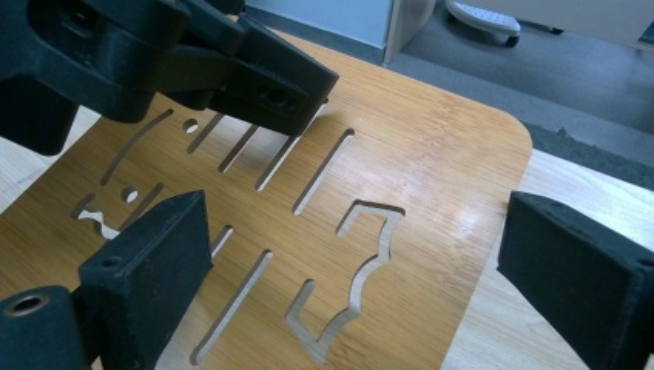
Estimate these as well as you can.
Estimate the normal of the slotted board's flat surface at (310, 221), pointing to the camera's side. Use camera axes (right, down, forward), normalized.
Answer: [-0.13, -0.42, -0.90]
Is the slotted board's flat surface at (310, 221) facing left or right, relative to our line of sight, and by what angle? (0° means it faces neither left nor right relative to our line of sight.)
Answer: left by 10 deg
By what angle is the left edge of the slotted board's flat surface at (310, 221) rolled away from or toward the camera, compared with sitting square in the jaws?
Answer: away by 8 deg
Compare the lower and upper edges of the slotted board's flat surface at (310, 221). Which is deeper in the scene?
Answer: upper
